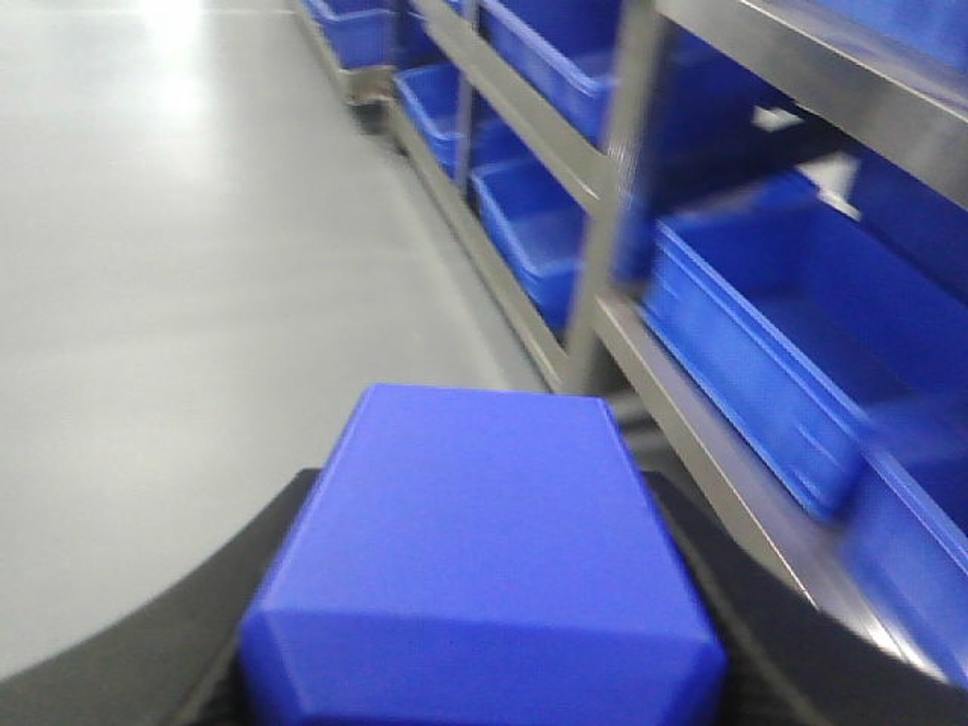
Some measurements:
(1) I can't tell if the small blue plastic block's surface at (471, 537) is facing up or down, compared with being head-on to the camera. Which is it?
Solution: Up.
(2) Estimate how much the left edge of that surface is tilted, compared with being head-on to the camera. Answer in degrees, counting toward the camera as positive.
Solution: 6
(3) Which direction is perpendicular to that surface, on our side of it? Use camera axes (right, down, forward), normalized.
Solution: [0.07, -0.93, -0.37]
